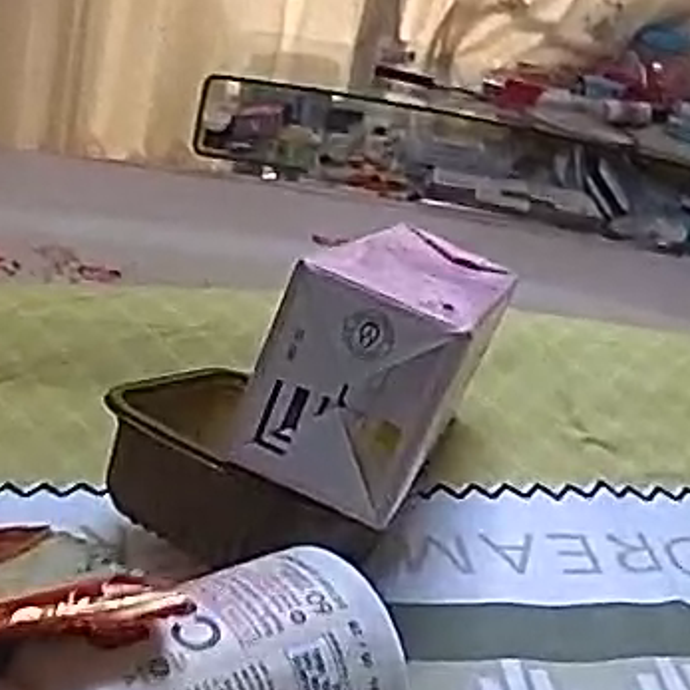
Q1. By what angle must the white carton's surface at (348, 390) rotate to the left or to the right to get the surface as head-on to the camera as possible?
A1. turn it 12° right

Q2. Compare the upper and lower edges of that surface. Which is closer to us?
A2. upper

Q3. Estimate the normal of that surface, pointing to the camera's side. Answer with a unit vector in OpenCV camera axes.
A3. [-0.21, 0.17, -0.96]

